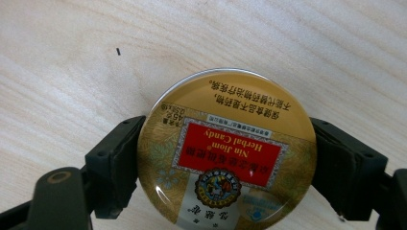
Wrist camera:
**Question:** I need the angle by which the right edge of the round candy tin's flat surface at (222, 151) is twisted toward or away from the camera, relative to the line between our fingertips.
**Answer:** 0 deg.

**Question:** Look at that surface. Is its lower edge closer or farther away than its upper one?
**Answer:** Farther away.

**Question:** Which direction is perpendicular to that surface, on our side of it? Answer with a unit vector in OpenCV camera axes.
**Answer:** [0.01, 0.23, -0.97]

